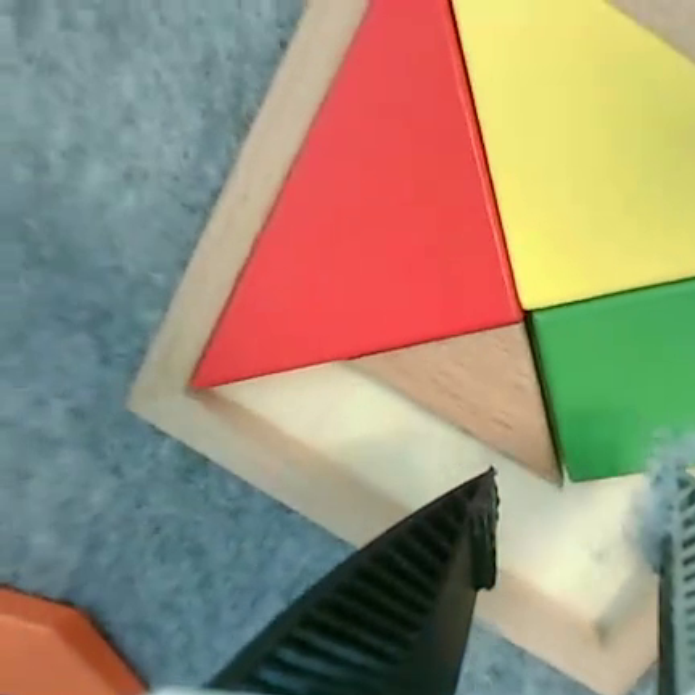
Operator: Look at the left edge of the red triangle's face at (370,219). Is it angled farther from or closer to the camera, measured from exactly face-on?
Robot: Farther.
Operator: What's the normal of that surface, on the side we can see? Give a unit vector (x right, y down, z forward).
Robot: [-0.35, 0.25, -0.90]
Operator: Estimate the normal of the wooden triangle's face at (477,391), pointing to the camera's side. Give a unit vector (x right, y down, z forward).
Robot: [-0.35, 0.27, -0.90]
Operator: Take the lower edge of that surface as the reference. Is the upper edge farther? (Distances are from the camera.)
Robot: Nope.
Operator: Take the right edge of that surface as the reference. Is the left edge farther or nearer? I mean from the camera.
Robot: Farther.
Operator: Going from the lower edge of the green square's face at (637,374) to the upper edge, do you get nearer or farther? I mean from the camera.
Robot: Nearer.
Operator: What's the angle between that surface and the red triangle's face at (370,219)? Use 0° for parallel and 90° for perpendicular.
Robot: 1 degree.
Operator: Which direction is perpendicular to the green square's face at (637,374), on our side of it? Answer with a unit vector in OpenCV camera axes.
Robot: [-0.34, 0.27, -0.90]
